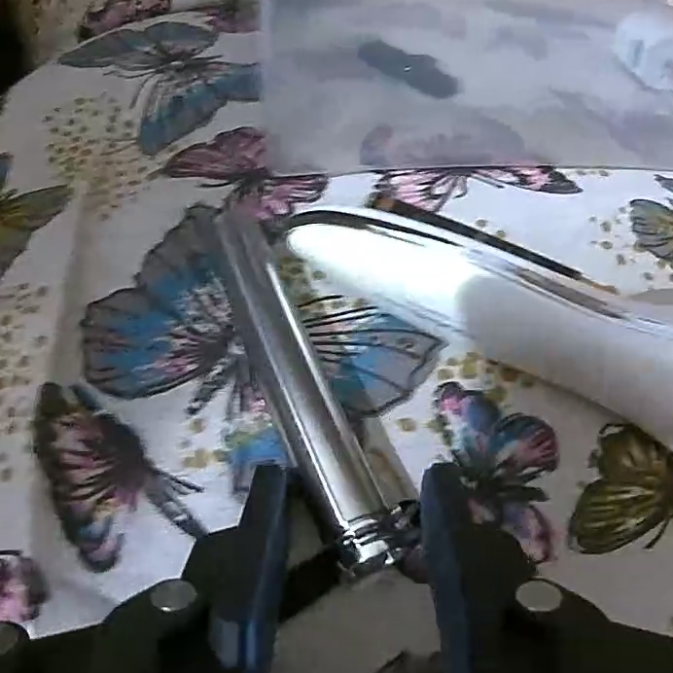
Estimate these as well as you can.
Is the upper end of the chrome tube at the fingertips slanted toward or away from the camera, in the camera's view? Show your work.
Ends: upper (223, 209); lower (378, 568)
Axis, lower to upper (right, down, forward): (-0.38, -0.75, 0.54)
Result: Away.
